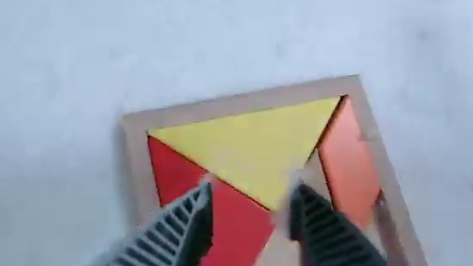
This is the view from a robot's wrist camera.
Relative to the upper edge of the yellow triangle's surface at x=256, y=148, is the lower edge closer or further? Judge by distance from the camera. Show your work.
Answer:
Normal (right, down, forward): x=0.14, y=-0.28, z=-0.95
Result: closer
